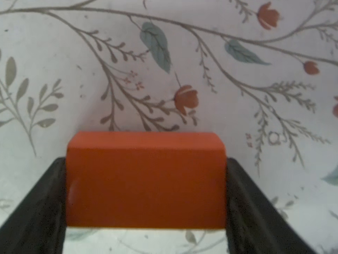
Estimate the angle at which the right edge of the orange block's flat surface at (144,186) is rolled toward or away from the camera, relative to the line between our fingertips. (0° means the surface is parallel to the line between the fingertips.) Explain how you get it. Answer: Normal (right, down, forward): [0.08, 0.30, -0.95]
Line between the fingertips: [0.99, -0.02, 0.10]
Result: Toward by 1°
